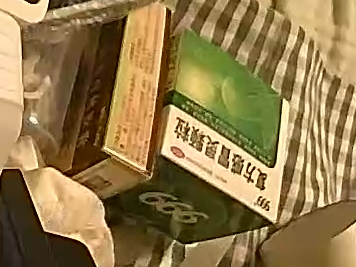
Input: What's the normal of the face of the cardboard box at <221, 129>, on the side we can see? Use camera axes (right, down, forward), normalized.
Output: (0.65, -0.26, -0.71)
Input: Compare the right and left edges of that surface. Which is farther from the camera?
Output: Right.
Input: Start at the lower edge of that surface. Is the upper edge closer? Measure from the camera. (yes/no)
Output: No.
